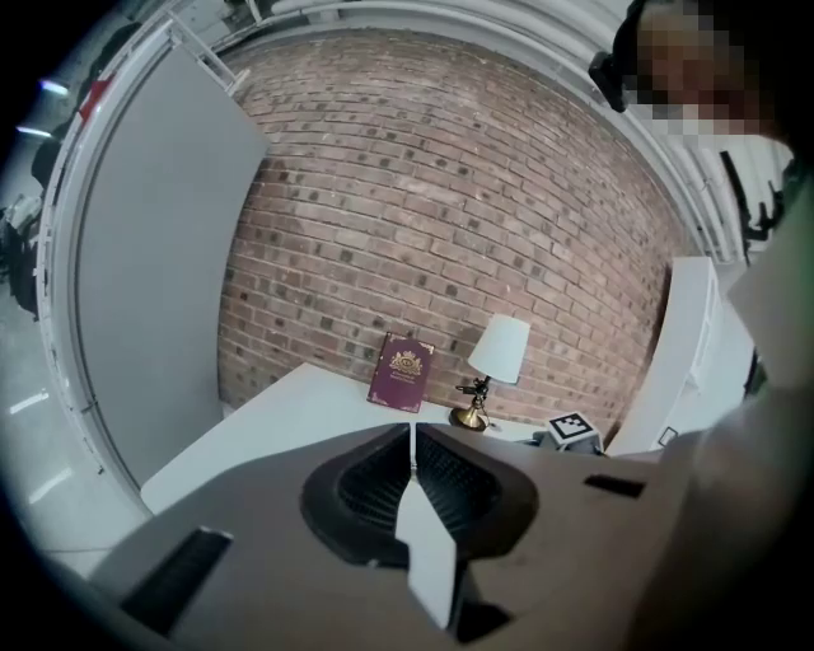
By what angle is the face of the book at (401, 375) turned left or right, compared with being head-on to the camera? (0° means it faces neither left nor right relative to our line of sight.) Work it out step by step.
Normal (right, down, forward): x=0.18, y=-0.24, z=-0.95
Result: 9 degrees right
